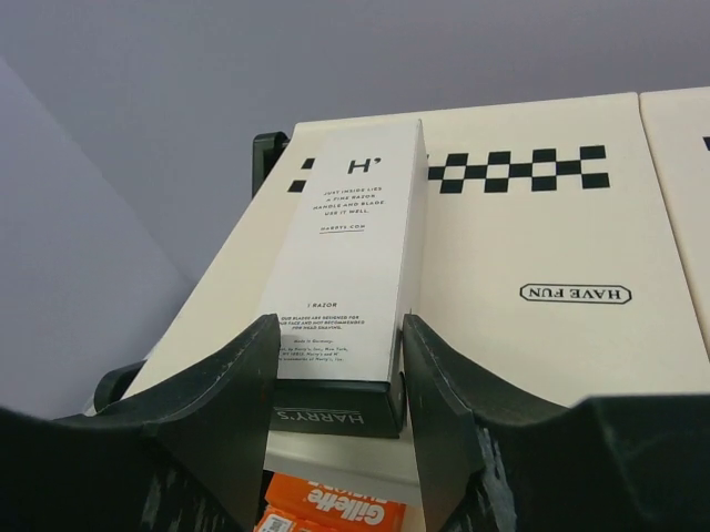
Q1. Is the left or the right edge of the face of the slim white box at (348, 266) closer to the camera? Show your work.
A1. Normal (right, down, forward): (-0.25, -0.68, -0.69)
Result: The right edge.

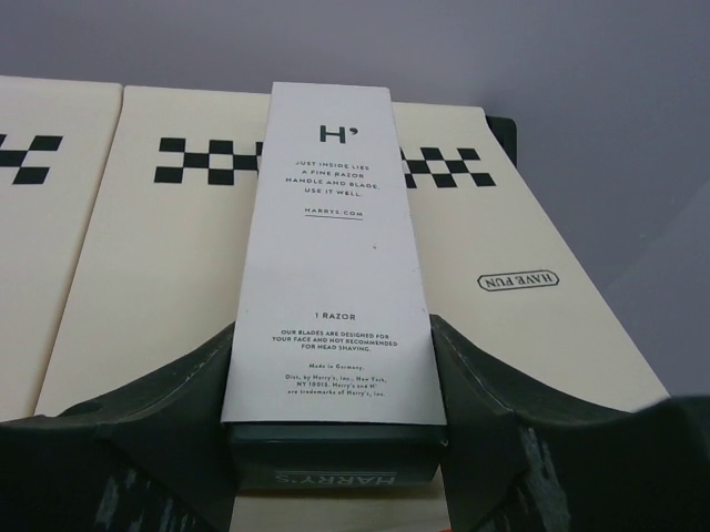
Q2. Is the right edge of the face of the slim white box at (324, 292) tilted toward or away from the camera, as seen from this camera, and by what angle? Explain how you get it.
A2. Normal (right, down, forward): (0.13, -0.65, -0.75)
Result: 5° away from the camera.

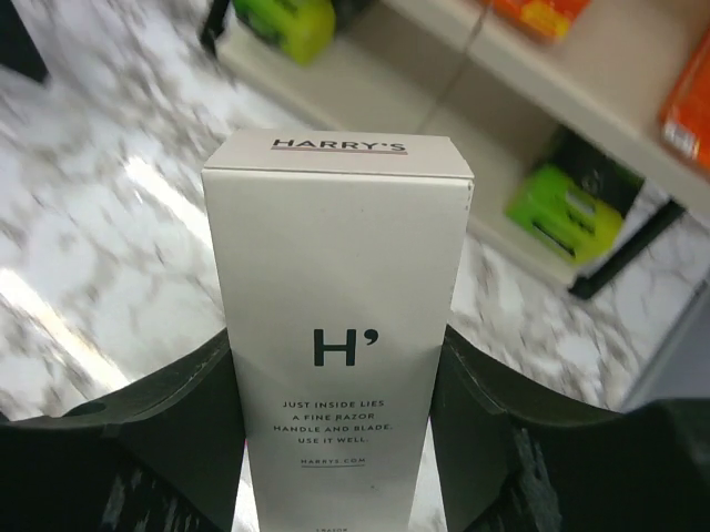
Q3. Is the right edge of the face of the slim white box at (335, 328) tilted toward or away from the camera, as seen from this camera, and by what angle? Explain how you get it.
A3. Normal (right, down, forward): (0.04, 0.51, -0.86)
Result: 0°.

